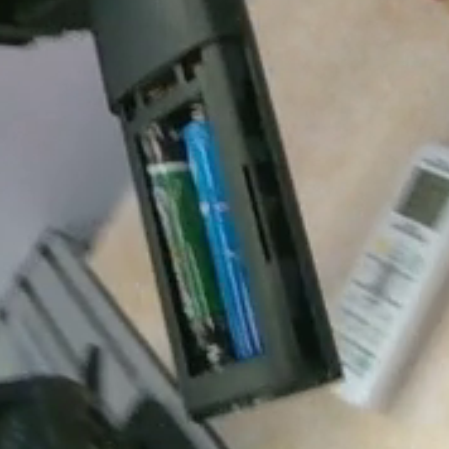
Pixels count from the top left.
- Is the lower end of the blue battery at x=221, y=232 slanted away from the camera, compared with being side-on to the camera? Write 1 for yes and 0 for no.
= 0
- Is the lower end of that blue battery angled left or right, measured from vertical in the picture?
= right
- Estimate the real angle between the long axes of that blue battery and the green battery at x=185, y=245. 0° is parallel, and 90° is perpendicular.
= 3 deg
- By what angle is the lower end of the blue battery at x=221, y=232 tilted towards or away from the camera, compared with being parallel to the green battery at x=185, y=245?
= 2 deg away
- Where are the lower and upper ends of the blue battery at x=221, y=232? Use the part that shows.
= x=250, y=357 and x=192, y=110
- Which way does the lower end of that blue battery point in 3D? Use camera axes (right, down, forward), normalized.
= x=0.23, y=0.96, z=-0.15
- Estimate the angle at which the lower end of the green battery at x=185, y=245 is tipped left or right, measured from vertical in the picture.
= 14 deg right
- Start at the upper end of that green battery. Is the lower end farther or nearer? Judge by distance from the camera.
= nearer
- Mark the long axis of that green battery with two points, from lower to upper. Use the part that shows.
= x=216, y=365 and x=155, y=128
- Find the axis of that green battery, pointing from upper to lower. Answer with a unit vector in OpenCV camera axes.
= x=0.26, y=0.95, z=-0.18
